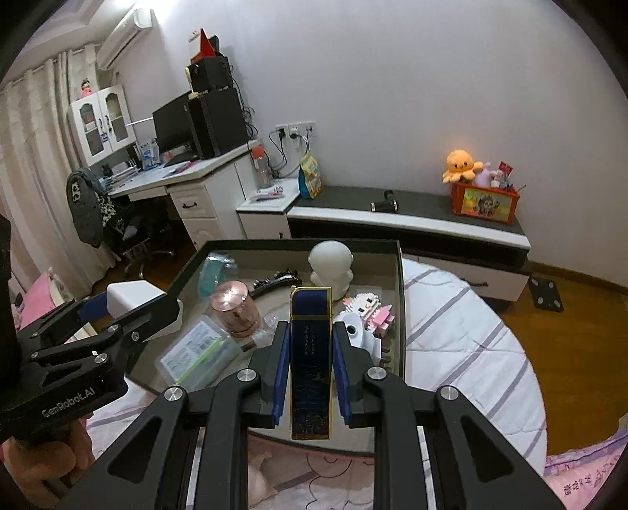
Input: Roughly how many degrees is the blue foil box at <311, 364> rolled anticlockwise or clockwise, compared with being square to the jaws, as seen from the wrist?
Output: Clockwise by 1 degree.
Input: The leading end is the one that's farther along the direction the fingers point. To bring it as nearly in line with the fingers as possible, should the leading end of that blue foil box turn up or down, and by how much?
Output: Turn it down by 62 degrees.
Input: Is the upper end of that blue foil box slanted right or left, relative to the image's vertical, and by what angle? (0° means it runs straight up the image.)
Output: Right by 1 degree.
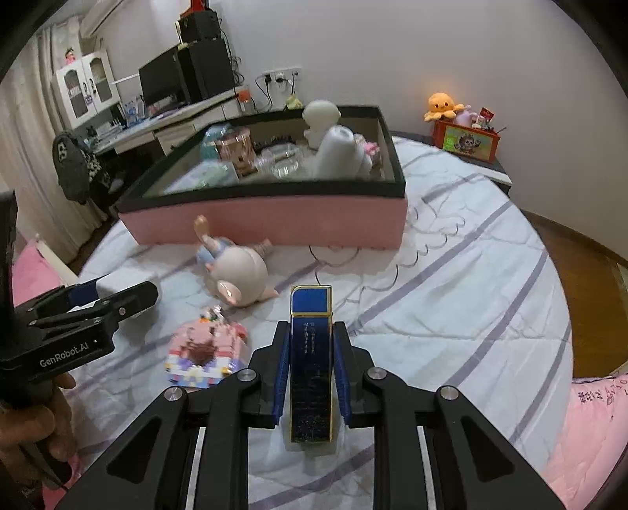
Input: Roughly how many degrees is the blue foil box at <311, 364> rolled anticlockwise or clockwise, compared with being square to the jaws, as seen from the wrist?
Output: Anticlockwise by 1 degree.
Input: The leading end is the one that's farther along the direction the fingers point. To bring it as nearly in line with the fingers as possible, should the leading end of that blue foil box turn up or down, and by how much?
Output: Turn it down by 56 degrees.
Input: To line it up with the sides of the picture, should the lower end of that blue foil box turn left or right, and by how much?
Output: Turn it left by 1 degree.
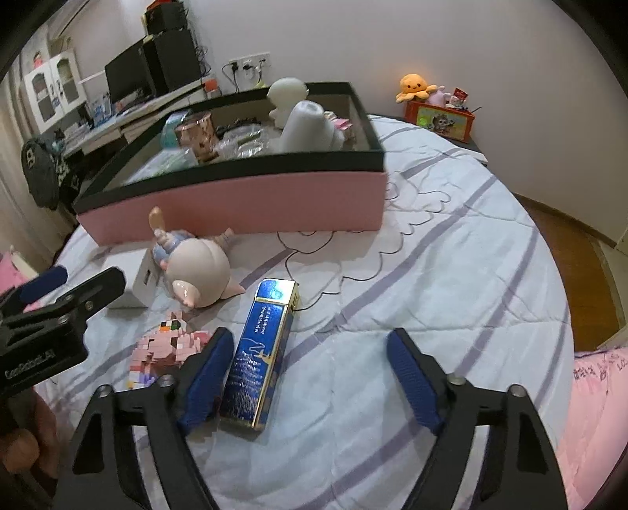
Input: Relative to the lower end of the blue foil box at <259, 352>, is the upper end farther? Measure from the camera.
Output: Yes.
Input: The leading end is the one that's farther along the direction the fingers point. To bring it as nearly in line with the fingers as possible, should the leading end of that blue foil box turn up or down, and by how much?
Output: Turn it down by 40 degrees.
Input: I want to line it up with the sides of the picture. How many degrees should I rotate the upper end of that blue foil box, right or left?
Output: Turn it left by 15 degrees.
